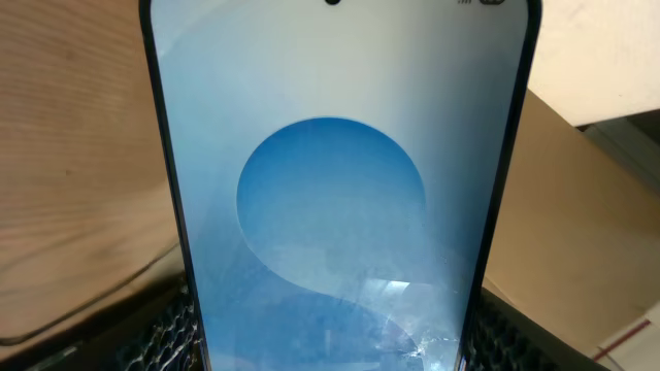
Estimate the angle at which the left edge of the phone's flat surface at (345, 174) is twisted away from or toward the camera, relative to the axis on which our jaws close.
Away by 3°.

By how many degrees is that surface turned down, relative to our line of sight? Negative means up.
18

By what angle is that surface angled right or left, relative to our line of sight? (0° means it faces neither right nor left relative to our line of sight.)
Left by 1°.

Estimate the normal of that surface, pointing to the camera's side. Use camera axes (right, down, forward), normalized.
(-0.05, 0.34, -0.94)

